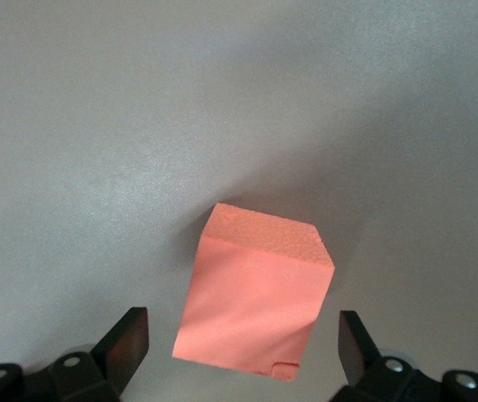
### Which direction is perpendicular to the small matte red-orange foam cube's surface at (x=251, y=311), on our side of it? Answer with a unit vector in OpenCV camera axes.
[-0.05, 0.22, -0.97]

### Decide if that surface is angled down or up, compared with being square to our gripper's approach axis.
down

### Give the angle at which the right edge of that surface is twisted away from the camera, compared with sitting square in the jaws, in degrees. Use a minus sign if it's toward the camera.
1

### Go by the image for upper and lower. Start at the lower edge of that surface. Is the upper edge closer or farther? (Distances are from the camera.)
closer

